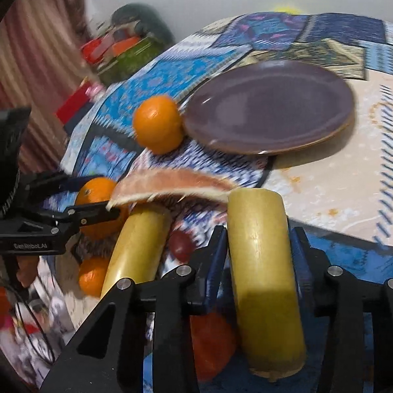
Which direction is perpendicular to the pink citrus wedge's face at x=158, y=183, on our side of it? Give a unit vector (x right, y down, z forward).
(-0.10, -0.76, -0.65)

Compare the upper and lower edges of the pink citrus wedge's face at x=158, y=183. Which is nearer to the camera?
Lower

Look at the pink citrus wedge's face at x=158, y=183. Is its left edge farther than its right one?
Yes

